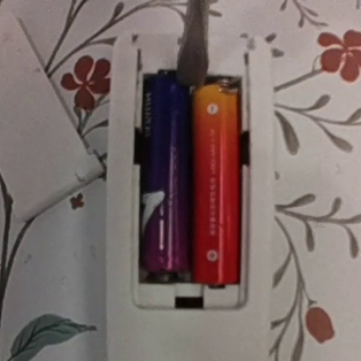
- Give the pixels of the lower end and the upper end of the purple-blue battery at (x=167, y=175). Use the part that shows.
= (x=168, y=279) and (x=167, y=71)
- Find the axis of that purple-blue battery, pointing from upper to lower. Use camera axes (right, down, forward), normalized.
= [0.01, 0.99, -0.17]
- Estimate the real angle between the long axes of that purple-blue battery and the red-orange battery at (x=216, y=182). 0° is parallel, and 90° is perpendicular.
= 1 deg
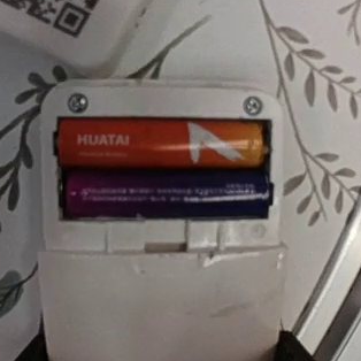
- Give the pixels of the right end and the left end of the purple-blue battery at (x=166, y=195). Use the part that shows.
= (x=270, y=195) and (x=62, y=193)
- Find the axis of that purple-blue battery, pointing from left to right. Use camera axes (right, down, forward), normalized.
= [0.99, 0.01, 0.12]
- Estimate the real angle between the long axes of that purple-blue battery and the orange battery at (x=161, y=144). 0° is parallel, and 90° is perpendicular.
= 1 deg
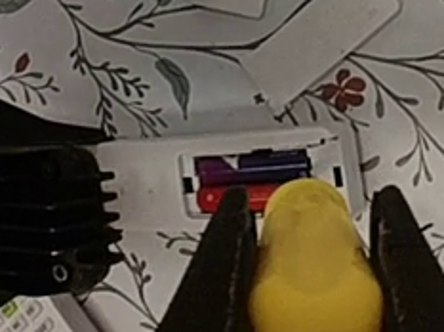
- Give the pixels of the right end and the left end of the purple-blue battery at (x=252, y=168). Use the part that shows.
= (x=310, y=163) and (x=195, y=172)
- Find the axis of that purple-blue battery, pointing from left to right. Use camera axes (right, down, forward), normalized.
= [0.88, -0.07, -0.47]
